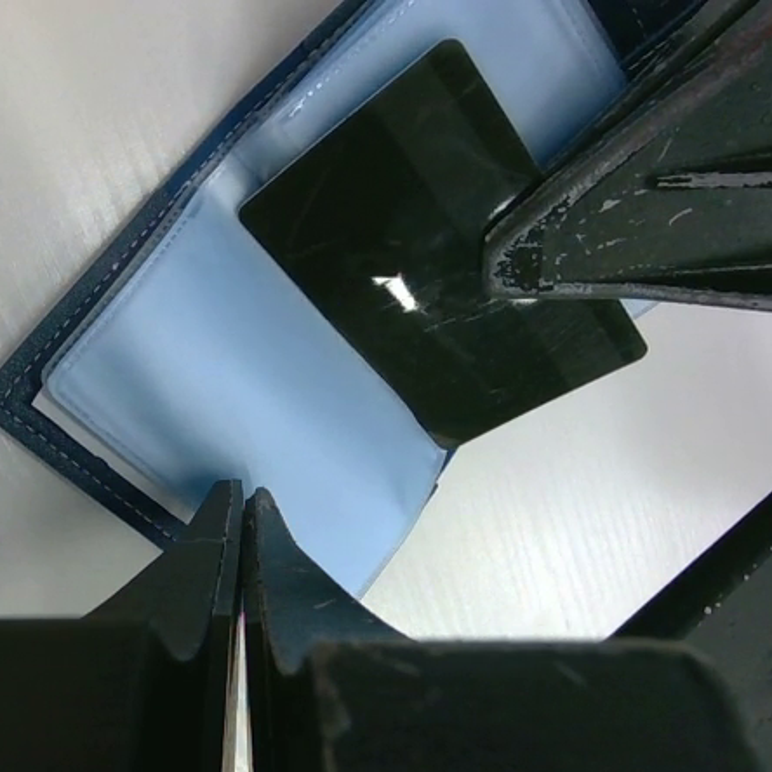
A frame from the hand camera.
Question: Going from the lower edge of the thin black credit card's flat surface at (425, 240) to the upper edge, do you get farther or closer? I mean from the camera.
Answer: Closer.

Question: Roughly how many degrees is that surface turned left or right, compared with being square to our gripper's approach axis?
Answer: Left by 1°.

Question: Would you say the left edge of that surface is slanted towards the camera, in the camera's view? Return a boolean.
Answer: True

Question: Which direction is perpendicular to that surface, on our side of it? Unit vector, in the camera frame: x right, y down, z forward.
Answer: (0.17, 0.44, -0.88)

